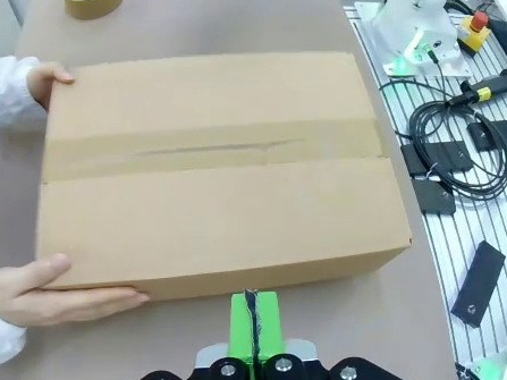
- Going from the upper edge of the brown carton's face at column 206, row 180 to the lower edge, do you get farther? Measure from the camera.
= No
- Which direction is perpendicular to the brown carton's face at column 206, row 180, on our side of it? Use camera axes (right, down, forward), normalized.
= (0.14, -0.36, -0.92)
